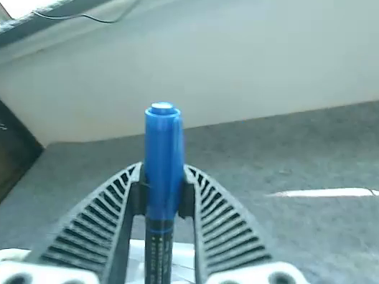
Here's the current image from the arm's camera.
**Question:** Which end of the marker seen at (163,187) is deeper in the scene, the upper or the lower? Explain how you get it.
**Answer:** Ends: upper (168,102); lower (157,283)
Axis, lower to upper (right, down, forward): x=0.08, y=-0.95, z=-0.30
Result: Lower.

